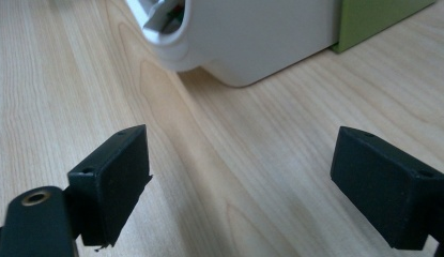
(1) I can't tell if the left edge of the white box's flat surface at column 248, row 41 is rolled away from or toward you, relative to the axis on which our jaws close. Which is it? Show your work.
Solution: Normal (right, down, forward): x=0.48, y=0.75, z=-0.44
Line between the fingertips: x=1.00, y=0.01, z=0.03
Result: Toward.
